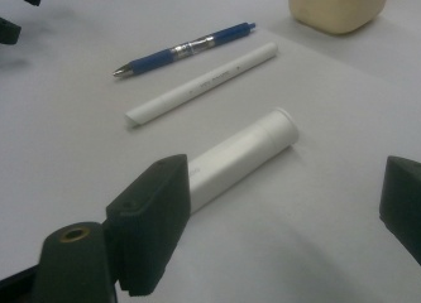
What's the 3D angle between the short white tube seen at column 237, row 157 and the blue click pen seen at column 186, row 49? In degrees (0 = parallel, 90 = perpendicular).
8°.

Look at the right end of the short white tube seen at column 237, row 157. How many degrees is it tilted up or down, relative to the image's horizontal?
34° up.

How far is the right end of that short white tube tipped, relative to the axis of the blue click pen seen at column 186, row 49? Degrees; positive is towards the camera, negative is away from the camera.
5

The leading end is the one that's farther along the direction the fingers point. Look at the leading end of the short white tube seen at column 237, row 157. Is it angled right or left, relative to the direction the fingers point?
Right.

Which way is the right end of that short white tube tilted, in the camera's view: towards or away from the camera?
Away from the camera.

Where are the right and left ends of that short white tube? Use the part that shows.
column 292, row 119 and column 179, row 196

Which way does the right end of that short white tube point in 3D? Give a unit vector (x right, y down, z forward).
[0.82, -0.55, 0.13]

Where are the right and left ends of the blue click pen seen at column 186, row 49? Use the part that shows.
column 255, row 25 and column 114, row 75

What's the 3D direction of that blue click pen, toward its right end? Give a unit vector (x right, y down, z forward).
[0.87, -0.45, 0.21]

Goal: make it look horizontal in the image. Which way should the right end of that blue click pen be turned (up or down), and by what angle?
Turn it 19° down.

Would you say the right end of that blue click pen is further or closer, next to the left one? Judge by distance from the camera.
Further.

